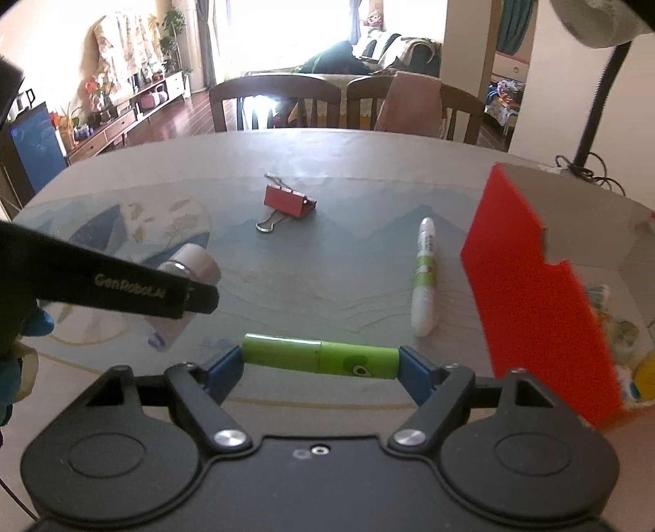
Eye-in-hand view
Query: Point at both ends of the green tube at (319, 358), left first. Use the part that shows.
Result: (241, 347) and (398, 365)
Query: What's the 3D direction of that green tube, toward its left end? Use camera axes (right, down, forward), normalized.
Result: x=-0.99, y=-0.12, z=-0.03
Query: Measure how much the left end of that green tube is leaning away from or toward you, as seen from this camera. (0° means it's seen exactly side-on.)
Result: Toward me by 2 degrees
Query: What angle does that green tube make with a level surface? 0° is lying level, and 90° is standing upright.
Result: 6 degrees
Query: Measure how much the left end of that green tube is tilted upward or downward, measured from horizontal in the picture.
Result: Upward by 6 degrees
